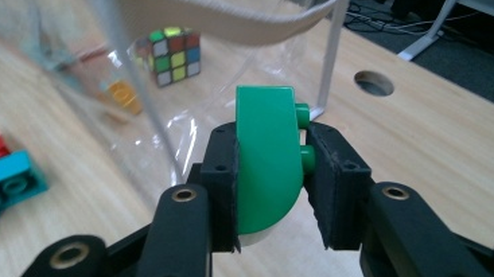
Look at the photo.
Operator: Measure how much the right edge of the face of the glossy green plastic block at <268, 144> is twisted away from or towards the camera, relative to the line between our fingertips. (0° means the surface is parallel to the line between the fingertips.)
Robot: 3° away from the camera
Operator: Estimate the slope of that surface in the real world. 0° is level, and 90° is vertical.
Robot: 13°
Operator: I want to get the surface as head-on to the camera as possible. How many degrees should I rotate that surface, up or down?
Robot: turn it 26° down
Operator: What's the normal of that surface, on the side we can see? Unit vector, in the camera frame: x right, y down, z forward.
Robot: [0.05, -0.45, -0.89]
